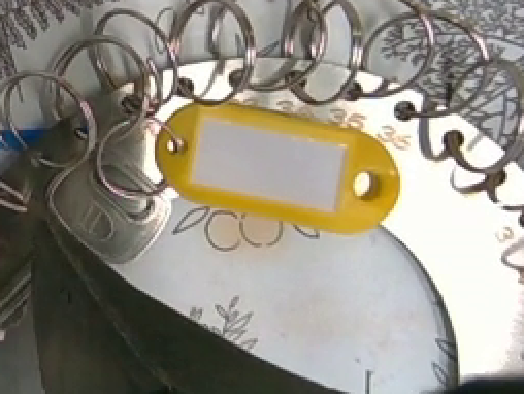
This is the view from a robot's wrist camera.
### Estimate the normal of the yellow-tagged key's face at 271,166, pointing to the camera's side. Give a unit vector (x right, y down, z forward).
x=0.26, y=0.04, z=-0.97

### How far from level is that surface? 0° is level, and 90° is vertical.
11°

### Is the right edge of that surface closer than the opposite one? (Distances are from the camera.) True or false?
False

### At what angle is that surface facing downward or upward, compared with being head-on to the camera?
0°

